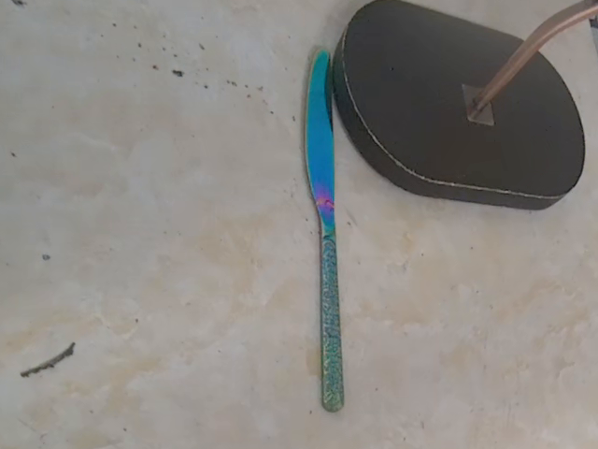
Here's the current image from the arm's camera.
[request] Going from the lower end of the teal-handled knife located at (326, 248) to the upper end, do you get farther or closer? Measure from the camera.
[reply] Farther
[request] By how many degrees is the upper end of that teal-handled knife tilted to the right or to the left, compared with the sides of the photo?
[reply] 3 deg left
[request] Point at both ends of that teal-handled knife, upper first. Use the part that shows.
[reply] (315, 49) and (335, 412)
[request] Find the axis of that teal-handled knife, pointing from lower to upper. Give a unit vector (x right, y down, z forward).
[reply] (-0.02, -0.88, 0.48)
